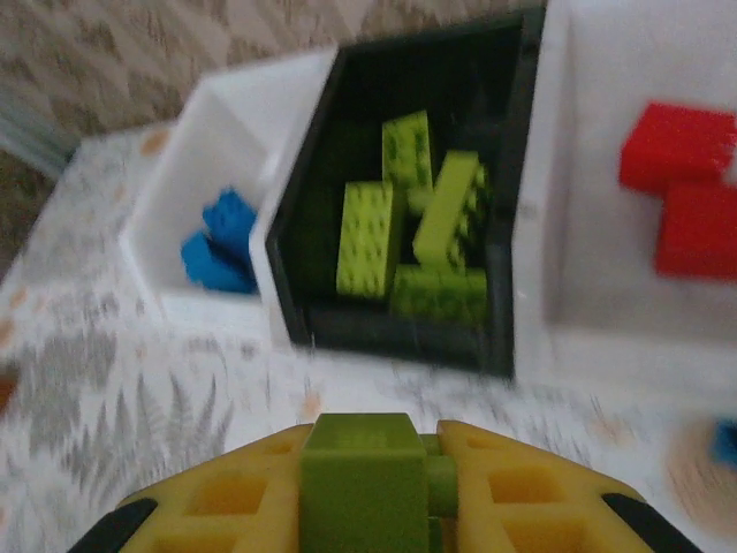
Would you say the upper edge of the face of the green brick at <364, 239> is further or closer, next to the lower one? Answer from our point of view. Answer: further
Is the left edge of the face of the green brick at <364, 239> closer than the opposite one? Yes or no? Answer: no
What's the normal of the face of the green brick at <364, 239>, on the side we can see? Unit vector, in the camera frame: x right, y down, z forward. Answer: x=-0.43, y=-0.13, z=-0.89
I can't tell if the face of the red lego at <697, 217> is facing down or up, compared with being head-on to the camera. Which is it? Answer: up
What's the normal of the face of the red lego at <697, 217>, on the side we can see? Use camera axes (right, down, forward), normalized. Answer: x=-0.42, y=-0.38, z=-0.83
